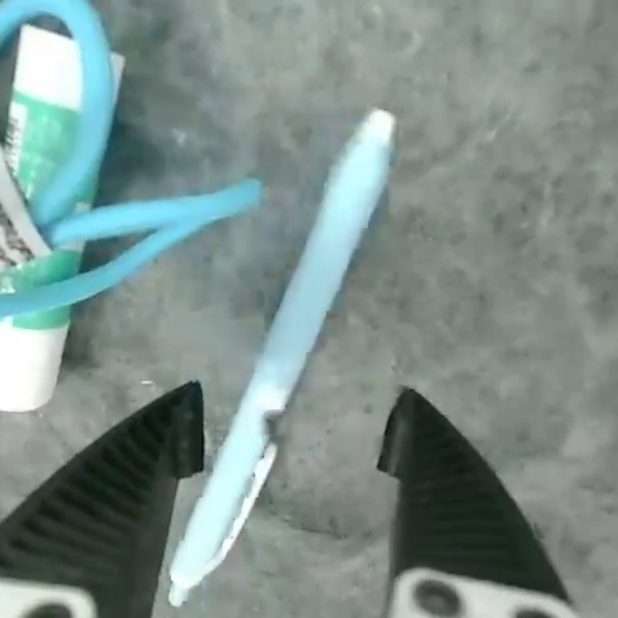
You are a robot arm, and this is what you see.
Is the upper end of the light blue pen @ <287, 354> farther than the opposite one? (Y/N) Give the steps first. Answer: Ends: upper <386, 111>; lower <183, 610>
Axis, lower to upper (right, down, forward): x=0.36, y=-0.89, z=-0.29
Result: N
